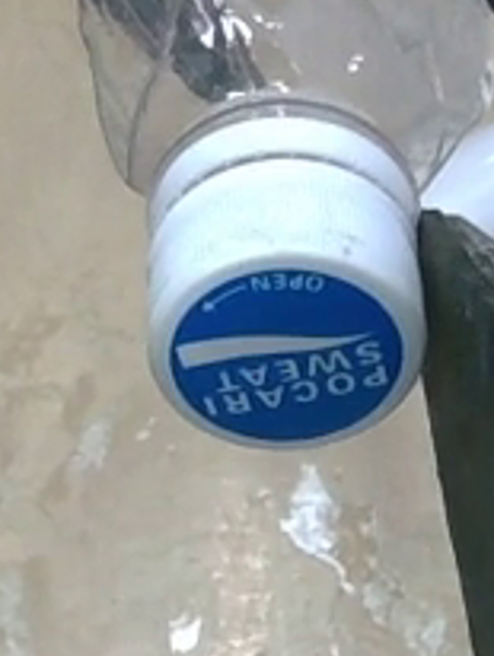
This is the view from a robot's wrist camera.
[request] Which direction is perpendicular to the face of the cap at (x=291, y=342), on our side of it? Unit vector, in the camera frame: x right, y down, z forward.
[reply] x=-0.06, y=0.58, z=-0.81
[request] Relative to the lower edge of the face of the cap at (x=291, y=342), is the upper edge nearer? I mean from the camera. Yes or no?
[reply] yes
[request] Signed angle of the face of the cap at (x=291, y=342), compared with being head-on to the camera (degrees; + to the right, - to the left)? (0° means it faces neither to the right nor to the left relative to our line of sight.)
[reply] -2
